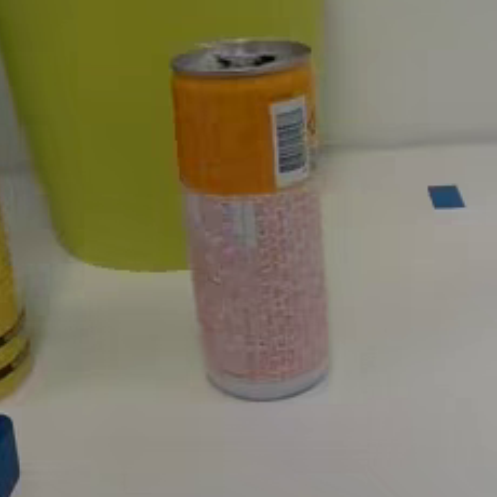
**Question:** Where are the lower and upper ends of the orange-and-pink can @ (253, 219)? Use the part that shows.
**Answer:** (275, 400) and (230, 40)

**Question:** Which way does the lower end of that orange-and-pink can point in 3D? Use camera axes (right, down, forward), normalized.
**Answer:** (0.12, 0.90, 0.42)

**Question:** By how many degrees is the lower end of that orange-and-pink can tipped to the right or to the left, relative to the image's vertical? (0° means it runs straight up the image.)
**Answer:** 7° to the right

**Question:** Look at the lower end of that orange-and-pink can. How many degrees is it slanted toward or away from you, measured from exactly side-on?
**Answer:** 24° away from me

